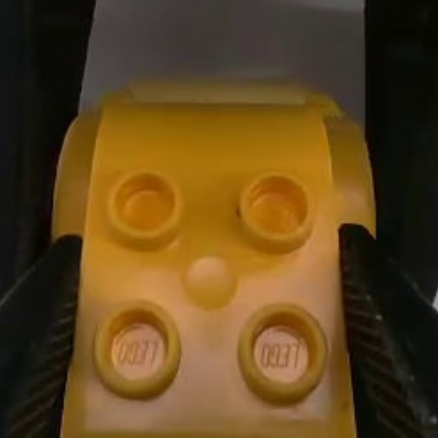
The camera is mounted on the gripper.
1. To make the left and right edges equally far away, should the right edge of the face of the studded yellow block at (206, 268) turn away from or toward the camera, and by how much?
turn it toward the camera by 2 degrees
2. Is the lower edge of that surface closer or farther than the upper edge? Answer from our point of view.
closer
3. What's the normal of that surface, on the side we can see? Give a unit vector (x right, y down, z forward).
[0.05, -0.34, -0.94]
